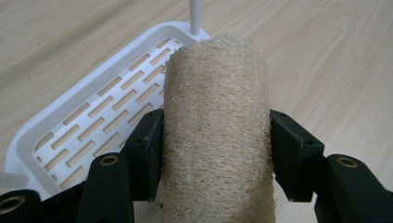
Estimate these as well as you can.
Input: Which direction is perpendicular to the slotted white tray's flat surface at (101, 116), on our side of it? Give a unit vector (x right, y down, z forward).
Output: [0.02, -0.39, -0.92]
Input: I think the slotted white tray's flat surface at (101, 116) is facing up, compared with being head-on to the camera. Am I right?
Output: yep
